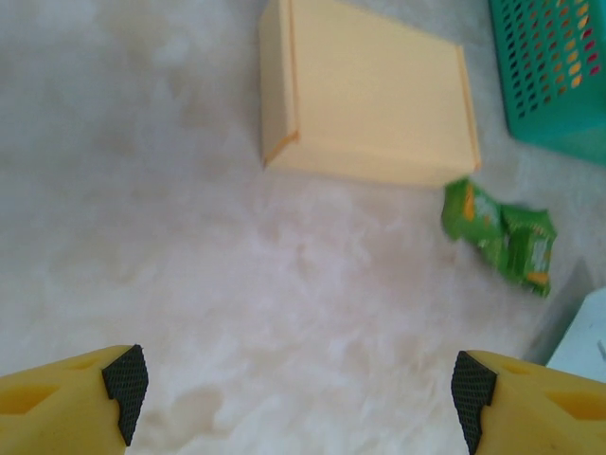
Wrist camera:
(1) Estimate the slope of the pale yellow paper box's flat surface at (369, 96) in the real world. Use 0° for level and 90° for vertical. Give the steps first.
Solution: Normal (right, down, forward): [0.45, -0.20, -0.87]
Up: [0.46, -0.20, -0.86]
Result: 0 degrees
